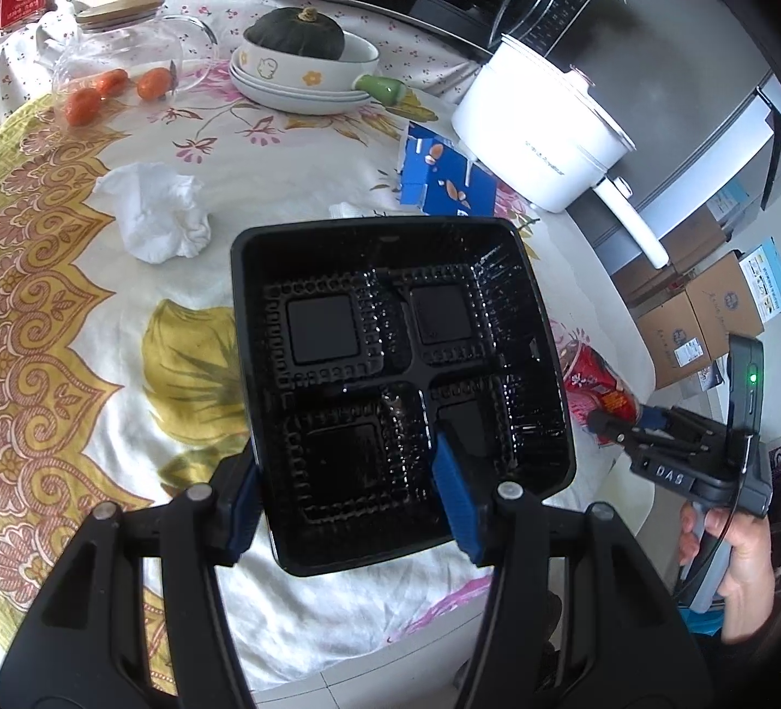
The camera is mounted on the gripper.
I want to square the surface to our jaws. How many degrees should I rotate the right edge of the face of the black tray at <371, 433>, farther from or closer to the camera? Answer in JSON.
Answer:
{"turn": "closer", "degrees": 10}
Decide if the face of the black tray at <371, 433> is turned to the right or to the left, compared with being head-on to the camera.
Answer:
Right
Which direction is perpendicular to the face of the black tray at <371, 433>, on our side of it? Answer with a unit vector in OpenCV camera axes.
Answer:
[0.29, -0.15, -0.95]
